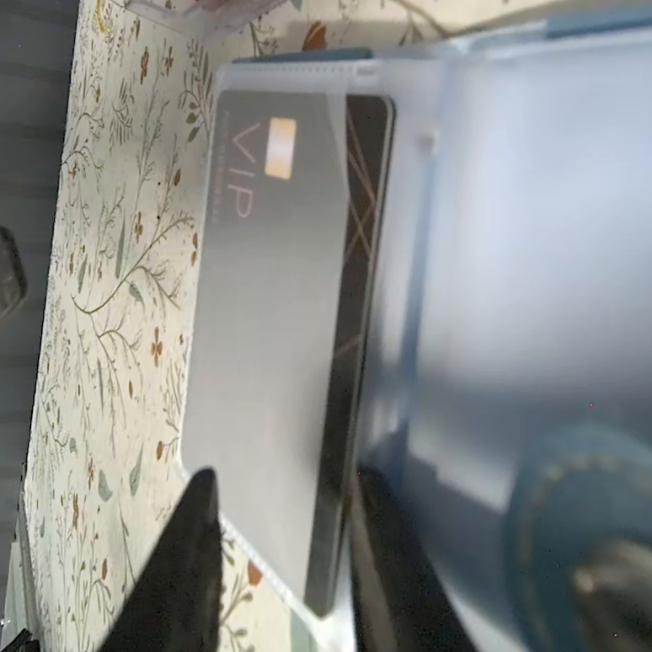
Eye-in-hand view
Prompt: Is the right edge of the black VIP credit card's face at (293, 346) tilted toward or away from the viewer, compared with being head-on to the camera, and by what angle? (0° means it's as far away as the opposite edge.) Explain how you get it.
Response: Normal (right, down, forward): x=-0.74, y=0.07, z=-0.67
Result: 51 degrees toward the viewer

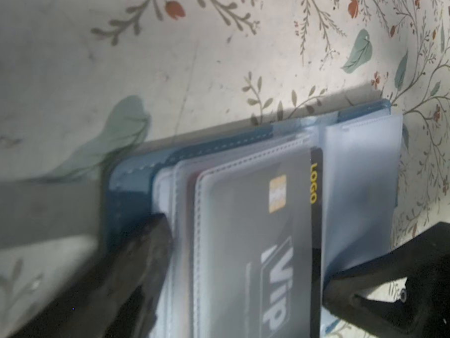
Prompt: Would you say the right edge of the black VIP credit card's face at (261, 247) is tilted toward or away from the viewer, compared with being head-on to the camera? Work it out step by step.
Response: Normal (right, down, forward): x=0.60, y=0.25, z=-0.76
Result: away from the viewer

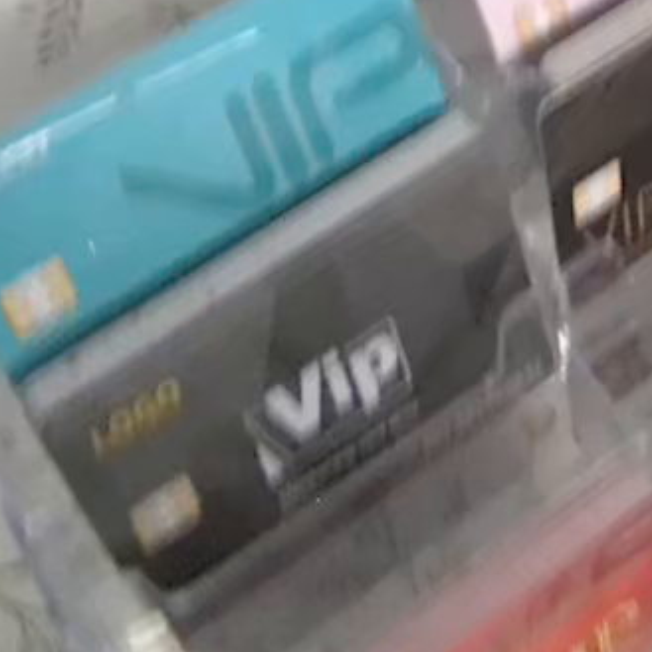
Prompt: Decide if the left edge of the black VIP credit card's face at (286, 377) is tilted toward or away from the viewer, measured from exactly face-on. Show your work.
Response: Normal (right, down, forward): x=0.40, y=0.52, z=-0.76
Result: toward the viewer

